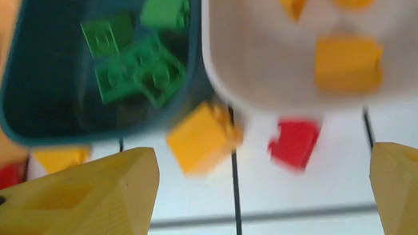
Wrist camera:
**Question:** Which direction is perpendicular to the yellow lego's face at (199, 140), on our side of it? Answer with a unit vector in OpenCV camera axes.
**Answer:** x=-0.41, y=-0.09, z=-0.91

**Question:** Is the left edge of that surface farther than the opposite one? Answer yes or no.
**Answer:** yes

